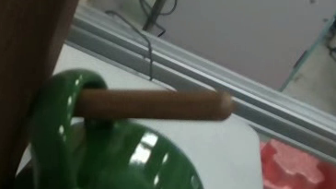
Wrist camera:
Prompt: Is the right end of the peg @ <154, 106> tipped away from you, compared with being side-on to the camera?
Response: no

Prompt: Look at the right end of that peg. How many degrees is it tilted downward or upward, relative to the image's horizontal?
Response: 0°

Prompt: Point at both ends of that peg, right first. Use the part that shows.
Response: <234, 106> and <76, 106>

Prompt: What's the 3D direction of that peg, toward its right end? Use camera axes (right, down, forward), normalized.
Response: (0.97, 0.00, -0.26)

